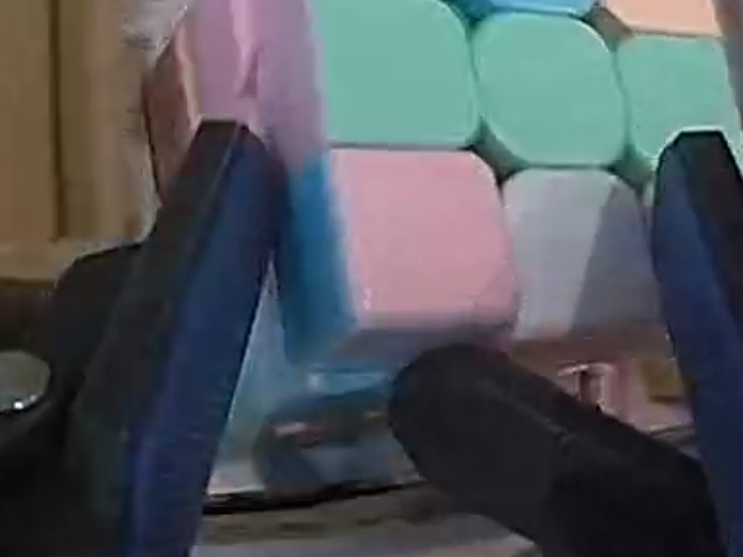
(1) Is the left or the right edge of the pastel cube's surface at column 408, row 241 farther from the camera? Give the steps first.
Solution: Normal (right, down, forward): [0.29, -0.22, -0.93]
Result: the right edge
